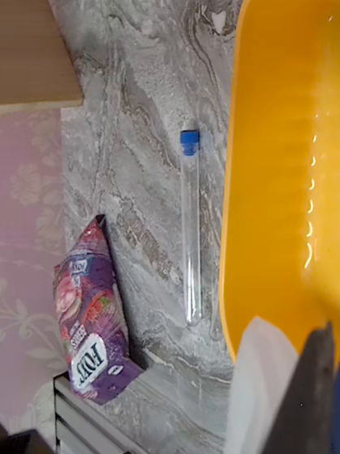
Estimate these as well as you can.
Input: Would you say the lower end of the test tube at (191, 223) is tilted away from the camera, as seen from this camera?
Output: Yes.
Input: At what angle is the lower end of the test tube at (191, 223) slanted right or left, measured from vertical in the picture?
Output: 1 degree right.
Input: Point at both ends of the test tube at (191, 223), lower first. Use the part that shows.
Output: (193, 324) and (189, 130)
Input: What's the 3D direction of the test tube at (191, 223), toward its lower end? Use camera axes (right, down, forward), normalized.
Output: [0.07, 0.98, 0.20]
